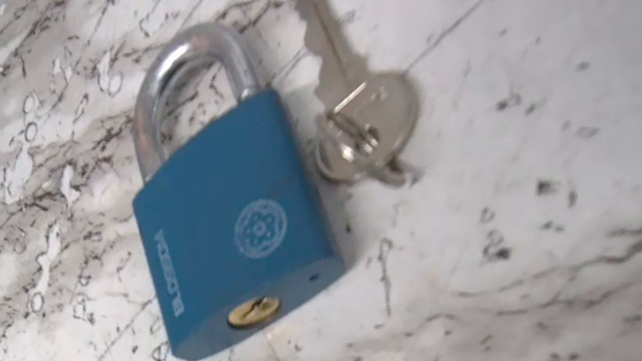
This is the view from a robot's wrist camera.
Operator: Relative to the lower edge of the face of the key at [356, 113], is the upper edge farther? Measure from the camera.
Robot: Yes.
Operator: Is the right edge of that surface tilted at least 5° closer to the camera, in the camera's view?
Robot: Yes.
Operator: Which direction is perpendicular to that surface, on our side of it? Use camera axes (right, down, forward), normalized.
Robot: (-0.43, -0.41, -0.80)
